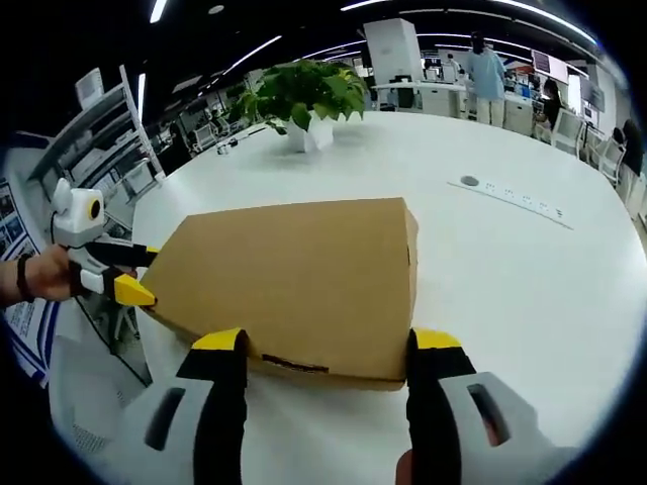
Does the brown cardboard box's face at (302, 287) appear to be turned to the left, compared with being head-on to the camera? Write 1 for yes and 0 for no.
1
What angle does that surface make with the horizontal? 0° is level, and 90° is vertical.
1 degree
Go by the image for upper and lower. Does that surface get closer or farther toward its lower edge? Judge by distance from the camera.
closer
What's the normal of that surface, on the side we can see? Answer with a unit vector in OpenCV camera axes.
(-0.24, -0.69, -0.68)
